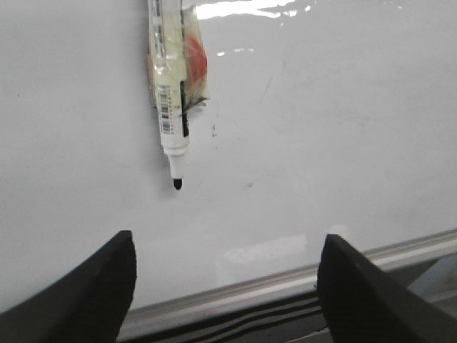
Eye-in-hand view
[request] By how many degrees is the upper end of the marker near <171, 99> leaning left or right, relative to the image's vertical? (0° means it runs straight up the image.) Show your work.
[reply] Ends: upper <164, 0>; lower <178, 189>
Result: 4° left
